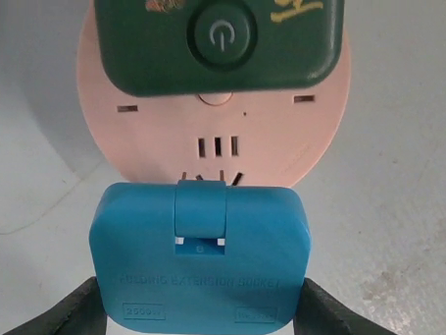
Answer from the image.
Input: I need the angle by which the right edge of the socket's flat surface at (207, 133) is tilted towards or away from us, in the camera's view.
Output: 0°
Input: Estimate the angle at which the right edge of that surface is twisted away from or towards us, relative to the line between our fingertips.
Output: 0°
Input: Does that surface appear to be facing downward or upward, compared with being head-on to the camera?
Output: downward
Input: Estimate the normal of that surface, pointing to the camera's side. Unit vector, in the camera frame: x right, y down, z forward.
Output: [0.04, 0.27, -0.96]
